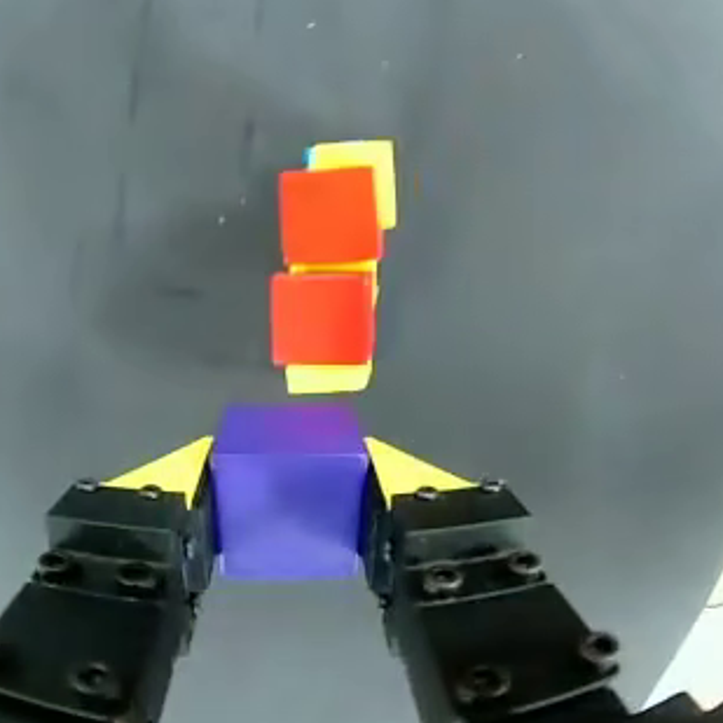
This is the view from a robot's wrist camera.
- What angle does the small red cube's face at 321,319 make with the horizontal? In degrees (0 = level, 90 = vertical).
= 2°.
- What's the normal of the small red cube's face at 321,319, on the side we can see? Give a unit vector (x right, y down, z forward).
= (-0.06, 0.21, -0.98)
